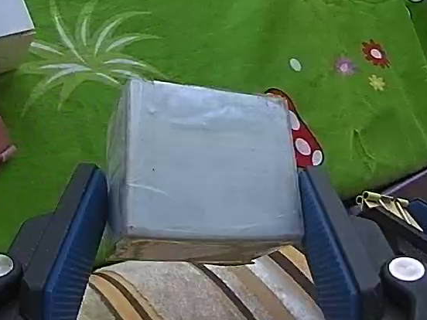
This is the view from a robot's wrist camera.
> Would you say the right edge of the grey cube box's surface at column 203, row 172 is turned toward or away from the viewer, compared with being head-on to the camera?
away
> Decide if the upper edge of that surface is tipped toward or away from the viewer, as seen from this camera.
away
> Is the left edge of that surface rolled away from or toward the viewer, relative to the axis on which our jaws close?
toward
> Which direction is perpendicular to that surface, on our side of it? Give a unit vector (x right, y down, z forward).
x=0.31, y=-0.25, z=-0.92
